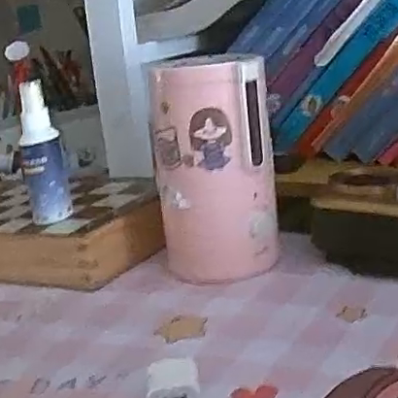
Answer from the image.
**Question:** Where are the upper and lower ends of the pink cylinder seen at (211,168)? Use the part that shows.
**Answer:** (205,56) and (220,282)

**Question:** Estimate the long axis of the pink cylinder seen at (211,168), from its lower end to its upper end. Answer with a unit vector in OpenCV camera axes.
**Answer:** x=-0.09, y=-0.96, z=-0.27

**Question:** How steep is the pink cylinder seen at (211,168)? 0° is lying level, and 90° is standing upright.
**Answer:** 88°.

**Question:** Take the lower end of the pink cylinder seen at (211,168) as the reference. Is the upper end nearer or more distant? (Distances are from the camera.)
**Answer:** Nearer.

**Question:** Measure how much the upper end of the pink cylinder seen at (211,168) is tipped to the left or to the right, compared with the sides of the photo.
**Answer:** Left by 4°.

